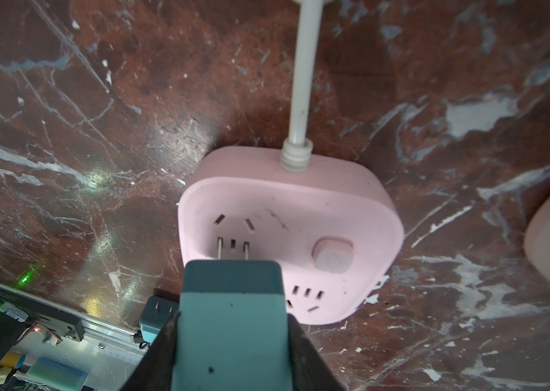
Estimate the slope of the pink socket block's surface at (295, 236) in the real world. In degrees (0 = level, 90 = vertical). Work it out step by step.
Normal (right, down, forward): (-0.02, 0.55, -0.83)
Up: (-0.03, 0.60, -0.80)
Result: 4°
